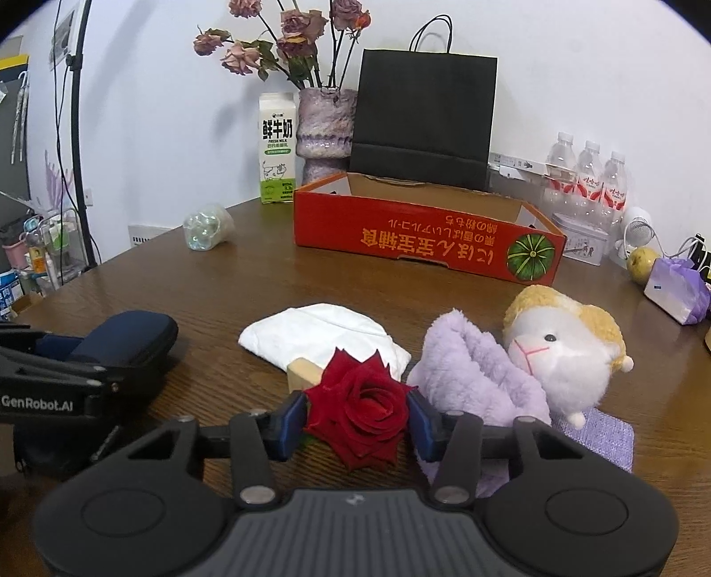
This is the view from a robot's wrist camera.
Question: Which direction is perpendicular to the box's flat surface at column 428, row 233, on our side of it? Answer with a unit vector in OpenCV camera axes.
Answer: [-0.25, 0.46, -0.85]

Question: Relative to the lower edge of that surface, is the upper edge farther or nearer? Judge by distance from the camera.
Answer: Nearer

